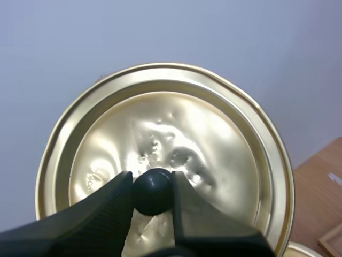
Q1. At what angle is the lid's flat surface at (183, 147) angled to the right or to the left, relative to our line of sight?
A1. to the left by 3 deg

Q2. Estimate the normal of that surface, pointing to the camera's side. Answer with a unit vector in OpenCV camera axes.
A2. x=-0.12, y=-0.11, z=-0.99

